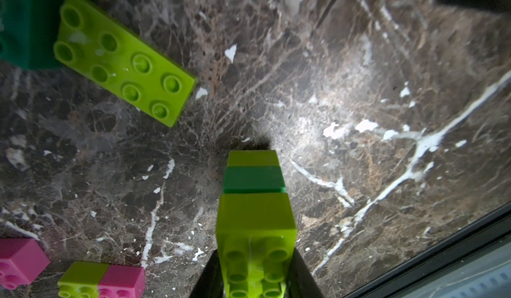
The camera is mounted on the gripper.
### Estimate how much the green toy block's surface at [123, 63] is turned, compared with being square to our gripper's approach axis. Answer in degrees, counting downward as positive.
0

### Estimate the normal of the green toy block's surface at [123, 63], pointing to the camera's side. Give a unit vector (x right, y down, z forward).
x=0.10, y=0.42, z=-0.90

